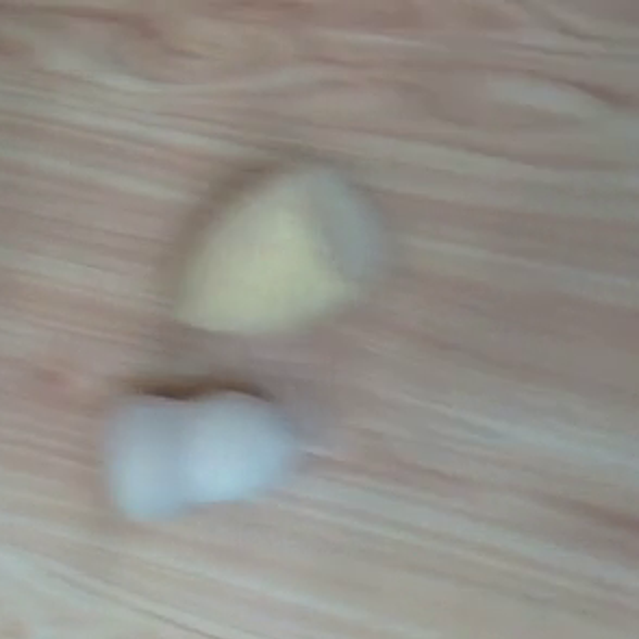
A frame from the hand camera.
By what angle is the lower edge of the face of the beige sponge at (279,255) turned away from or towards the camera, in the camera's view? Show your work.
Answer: Normal (right, down, forward): [0.19, 0.10, -0.98]
Result: 2 degrees away
